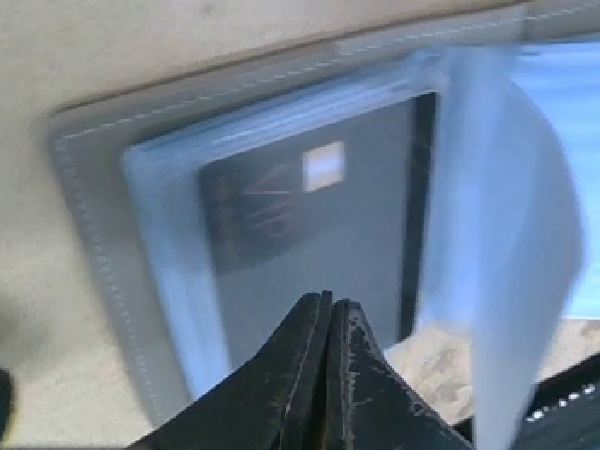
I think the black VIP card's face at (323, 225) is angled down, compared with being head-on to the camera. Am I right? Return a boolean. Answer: true
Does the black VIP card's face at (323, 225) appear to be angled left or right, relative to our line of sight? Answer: right
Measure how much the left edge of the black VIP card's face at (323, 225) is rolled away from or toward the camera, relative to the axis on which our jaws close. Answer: toward the camera by 26 degrees
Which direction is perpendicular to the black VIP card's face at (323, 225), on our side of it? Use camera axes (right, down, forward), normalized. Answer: (0.37, 0.64, -0.67)
